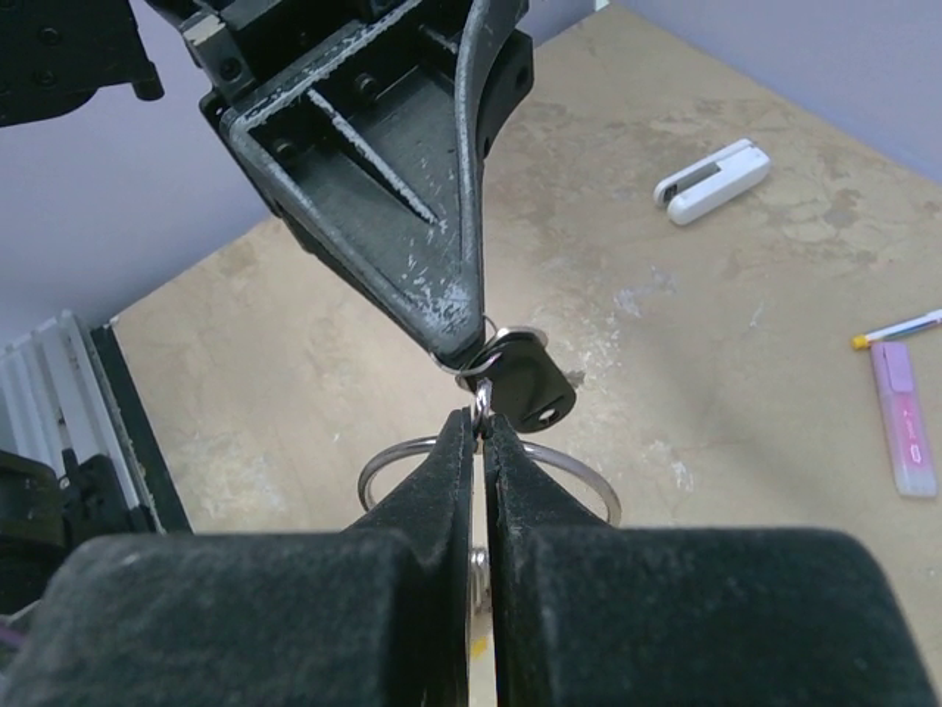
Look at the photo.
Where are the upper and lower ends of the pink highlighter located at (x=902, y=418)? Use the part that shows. (x=889, y=342) and (x=916, y=497)
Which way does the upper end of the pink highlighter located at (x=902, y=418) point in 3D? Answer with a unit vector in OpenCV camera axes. (0.13, -0.90, 0.41)
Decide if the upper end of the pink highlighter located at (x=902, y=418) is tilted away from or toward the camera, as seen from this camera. away
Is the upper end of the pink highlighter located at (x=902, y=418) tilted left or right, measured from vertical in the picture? left
